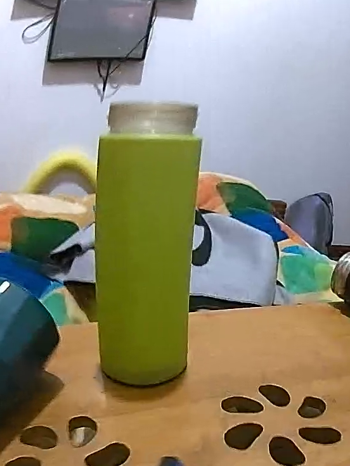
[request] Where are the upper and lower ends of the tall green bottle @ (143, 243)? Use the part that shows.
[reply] (156, 102) and (143, 385)
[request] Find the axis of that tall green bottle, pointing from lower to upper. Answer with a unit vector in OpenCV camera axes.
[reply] [0.06, -0.96, -0.27]
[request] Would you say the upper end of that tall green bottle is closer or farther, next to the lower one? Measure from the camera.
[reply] closer
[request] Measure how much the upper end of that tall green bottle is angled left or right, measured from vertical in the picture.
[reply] right by 3 degrees
